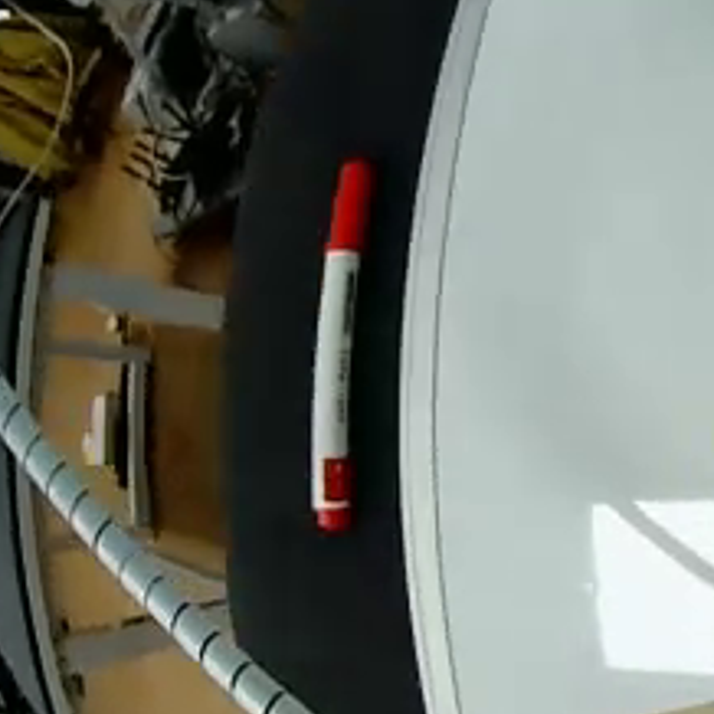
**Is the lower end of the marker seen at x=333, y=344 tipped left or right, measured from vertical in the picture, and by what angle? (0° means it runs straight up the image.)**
Left by 4°

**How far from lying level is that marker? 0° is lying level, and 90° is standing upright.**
0°

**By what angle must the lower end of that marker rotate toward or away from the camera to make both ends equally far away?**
Turn it away from the camera by 7°

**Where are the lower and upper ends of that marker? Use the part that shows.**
x=333, y=529 and x=359, y=161

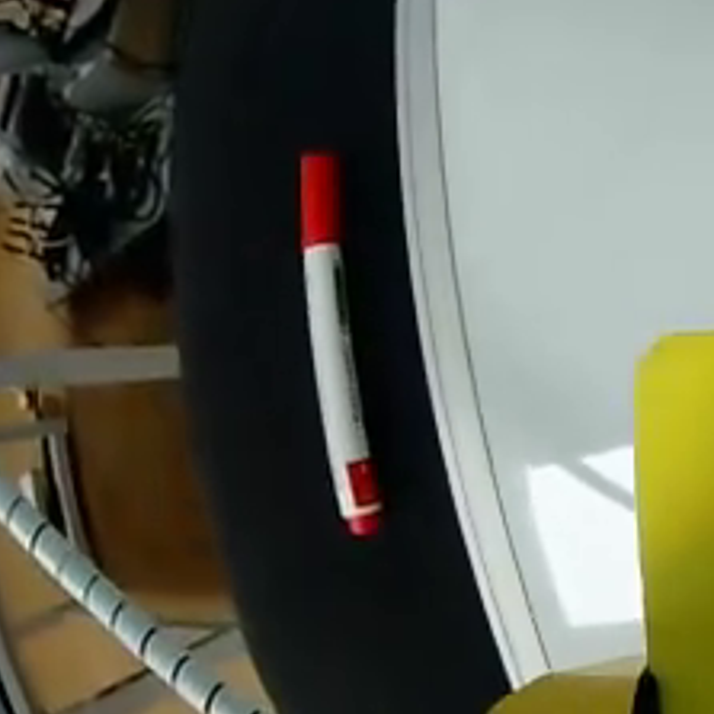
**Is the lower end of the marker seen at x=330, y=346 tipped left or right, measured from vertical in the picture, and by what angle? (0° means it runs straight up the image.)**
Right by 8°

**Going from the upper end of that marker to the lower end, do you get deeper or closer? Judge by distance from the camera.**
Closer

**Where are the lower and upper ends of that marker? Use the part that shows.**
x=368, y=534 and x=316, y=153

